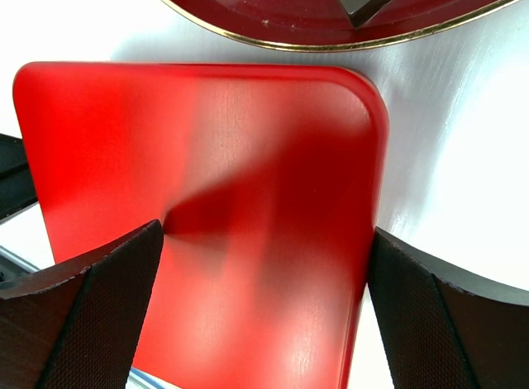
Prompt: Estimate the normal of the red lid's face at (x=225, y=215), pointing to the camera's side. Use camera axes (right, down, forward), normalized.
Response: [-0.36, 0.29, -0.89]

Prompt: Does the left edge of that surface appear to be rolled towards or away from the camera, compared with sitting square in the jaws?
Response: away from the camera

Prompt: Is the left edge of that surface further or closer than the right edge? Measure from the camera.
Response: further

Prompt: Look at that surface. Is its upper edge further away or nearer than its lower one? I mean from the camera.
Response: nearer

